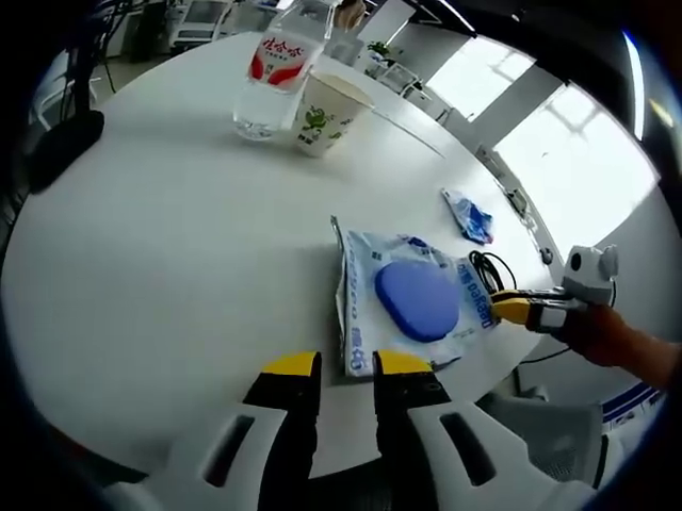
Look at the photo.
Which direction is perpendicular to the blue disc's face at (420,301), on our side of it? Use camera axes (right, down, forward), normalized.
x=0.46, y=-0.48, z=-0.75

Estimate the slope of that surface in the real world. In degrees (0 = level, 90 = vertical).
3 degrees

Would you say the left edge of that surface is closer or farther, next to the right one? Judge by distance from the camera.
closer

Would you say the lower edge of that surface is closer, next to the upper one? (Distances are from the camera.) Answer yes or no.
yes

